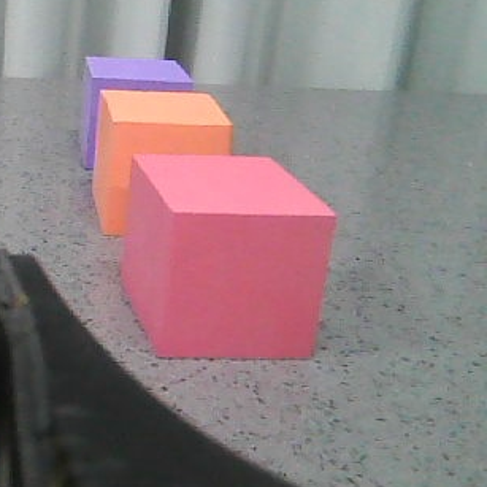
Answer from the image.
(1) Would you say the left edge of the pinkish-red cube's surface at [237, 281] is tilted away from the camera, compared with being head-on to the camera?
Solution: nope
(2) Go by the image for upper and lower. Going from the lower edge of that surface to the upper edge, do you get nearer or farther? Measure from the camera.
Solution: nearer
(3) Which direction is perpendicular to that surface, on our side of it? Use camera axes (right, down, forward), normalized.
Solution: x=0.32, y=0.44, z=-0.84
